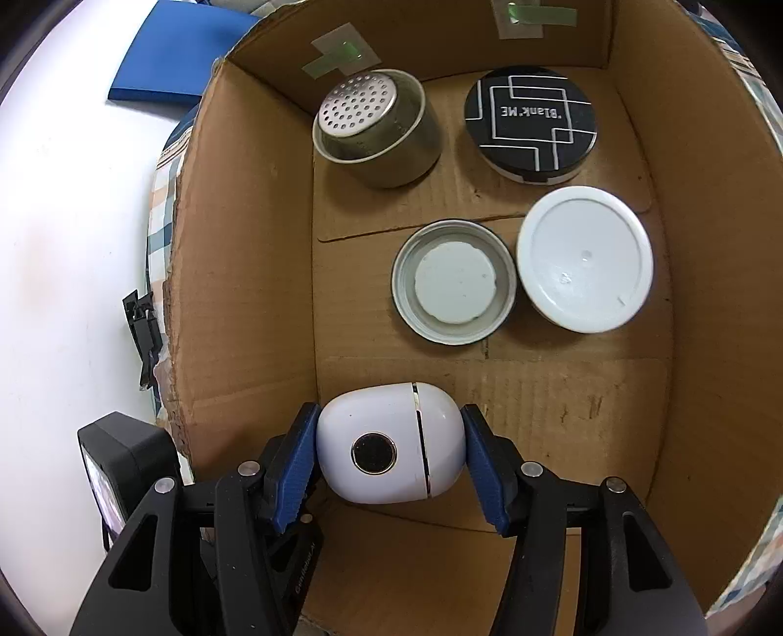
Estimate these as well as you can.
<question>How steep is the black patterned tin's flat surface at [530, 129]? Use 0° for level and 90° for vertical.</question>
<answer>7 degrees.</answer>
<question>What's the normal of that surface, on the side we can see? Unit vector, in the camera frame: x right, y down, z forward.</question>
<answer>x=-0.44, y=0.12, z=-0.89</answer>
